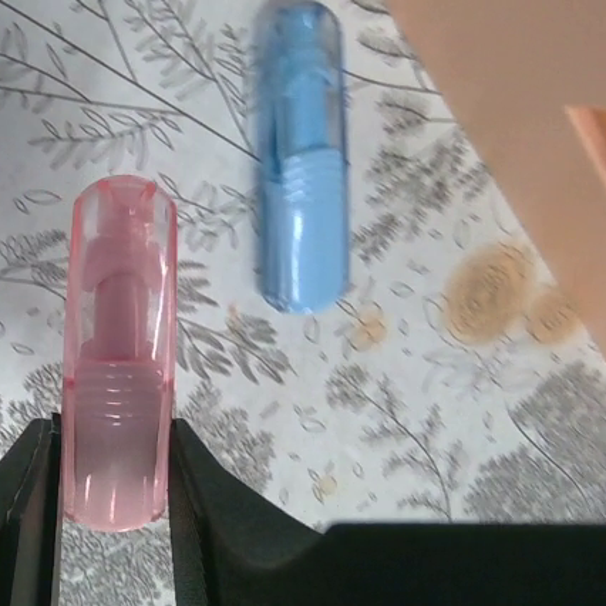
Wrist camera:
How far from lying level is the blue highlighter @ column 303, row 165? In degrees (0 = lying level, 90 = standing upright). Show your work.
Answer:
Ends: lower column 305, row 312; upper column 300, row 0
Axis, upper to lower (right, down, forward): [0.02, 0.95, 0.32]
Up: [0.52, 0.34, -0.78]
Result: 5 degrees
